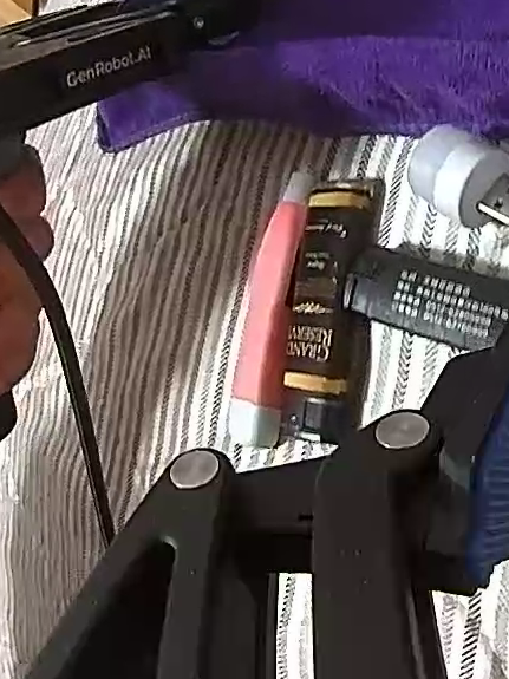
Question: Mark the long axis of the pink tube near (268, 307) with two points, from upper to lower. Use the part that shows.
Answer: (297, 170) and (250, 446)

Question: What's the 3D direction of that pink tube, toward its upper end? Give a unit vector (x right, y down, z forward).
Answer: x=0.20, y=-0.98, z=0.09

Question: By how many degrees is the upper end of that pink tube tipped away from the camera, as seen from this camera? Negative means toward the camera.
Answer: 8

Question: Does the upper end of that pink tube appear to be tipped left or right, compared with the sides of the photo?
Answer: right

